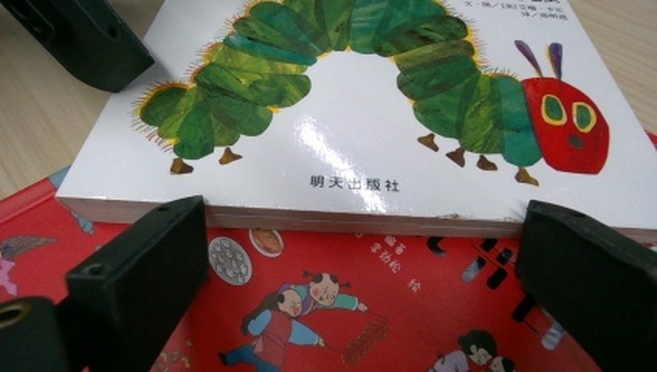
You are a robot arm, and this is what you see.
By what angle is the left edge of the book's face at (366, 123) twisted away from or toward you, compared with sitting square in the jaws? Toward me by 1 degree
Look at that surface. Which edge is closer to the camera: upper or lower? The lower edge
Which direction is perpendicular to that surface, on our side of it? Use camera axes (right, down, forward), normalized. x=0.03, y=-0.52, z=-0.85
